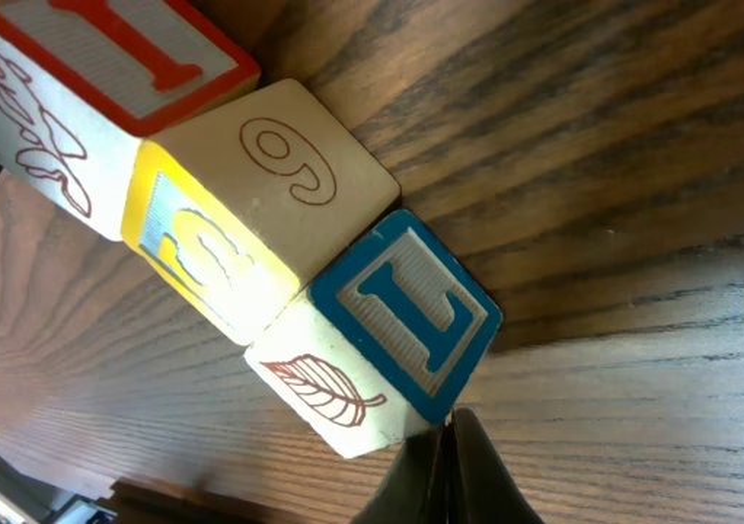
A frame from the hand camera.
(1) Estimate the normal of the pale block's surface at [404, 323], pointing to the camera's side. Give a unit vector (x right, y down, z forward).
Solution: [0.45, -0.33, -0.83]
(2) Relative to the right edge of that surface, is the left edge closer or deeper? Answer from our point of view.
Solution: Closer
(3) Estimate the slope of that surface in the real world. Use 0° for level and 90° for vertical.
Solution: 82°
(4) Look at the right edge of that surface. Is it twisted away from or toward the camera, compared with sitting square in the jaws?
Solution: Away from the camera
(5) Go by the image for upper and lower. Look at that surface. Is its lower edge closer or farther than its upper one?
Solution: Closer
